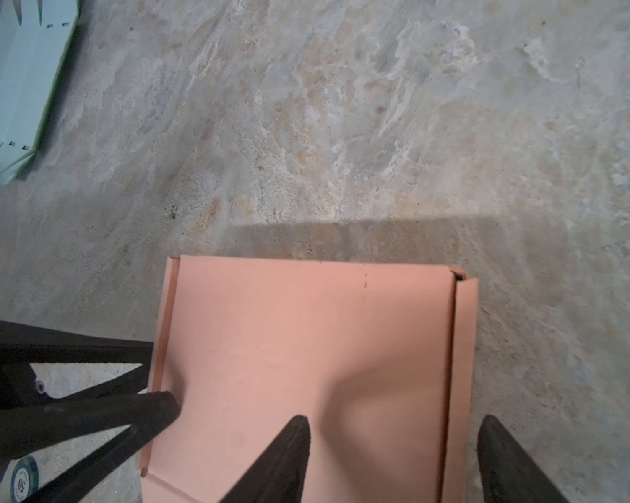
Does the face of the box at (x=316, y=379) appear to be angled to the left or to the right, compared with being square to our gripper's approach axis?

left

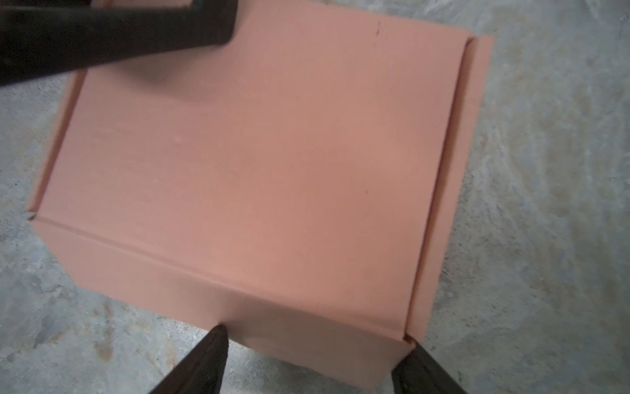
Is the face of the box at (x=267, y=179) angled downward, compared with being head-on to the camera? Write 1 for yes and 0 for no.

0

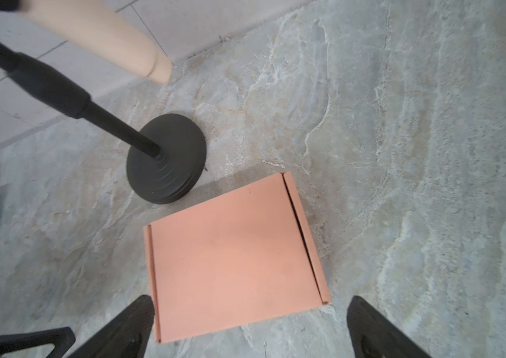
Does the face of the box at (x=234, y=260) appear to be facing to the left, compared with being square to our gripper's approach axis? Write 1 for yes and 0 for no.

1

